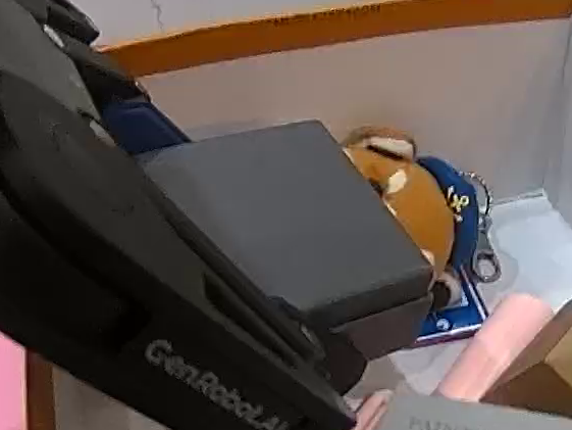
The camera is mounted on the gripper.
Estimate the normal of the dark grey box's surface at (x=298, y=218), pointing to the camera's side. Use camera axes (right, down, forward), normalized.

x=0.08, y=-0.70, z=-0.71

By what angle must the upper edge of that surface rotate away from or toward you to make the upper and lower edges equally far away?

turn it toward me by 45°

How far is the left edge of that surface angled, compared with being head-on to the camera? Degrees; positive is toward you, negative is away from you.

7

